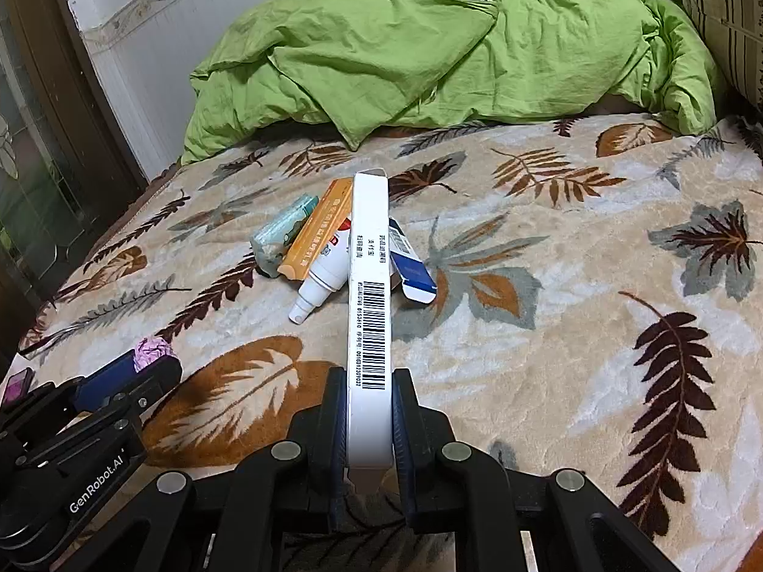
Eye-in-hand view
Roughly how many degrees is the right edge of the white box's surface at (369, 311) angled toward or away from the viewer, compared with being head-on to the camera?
Away from the viewer by 7 degrees.
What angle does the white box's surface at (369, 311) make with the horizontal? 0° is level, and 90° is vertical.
30 degrees.
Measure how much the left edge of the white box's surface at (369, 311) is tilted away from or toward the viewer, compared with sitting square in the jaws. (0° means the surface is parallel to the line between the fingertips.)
Toward the viewer by 5 degrees.
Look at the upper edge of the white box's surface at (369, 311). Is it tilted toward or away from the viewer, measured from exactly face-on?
Away from the viewer.
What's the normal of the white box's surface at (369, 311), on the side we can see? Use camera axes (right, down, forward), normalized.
[0.13, -0.45, -0.88]
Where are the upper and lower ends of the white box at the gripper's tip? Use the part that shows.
(371, 172) and (367, 483)
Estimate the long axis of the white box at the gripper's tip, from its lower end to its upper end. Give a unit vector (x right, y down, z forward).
[0.00, -0.89, 0.45]
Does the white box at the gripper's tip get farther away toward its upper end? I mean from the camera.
Yes.
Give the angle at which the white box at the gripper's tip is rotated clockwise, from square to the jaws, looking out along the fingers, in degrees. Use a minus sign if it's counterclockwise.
1
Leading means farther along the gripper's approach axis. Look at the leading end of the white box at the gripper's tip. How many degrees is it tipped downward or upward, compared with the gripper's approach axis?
Upward by 48 degrees.
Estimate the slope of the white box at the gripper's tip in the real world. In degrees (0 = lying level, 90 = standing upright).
22 degrees.
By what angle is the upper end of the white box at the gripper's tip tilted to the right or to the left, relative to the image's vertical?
To the right by 1 degree.
